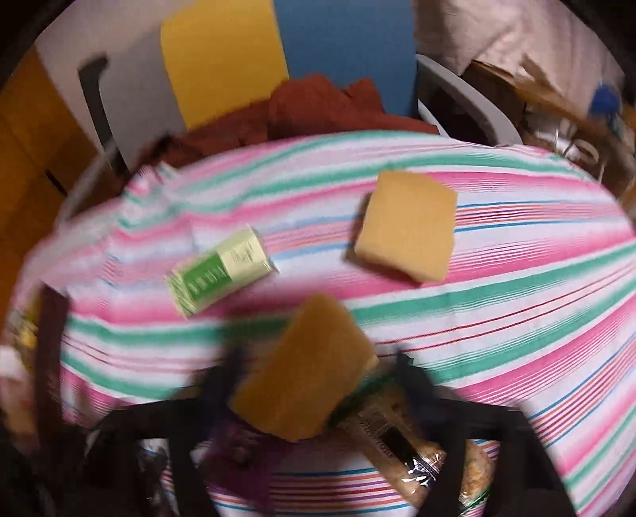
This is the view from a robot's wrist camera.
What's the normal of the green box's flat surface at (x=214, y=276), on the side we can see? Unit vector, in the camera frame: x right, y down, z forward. [-0.01, -0.19, -0.98]
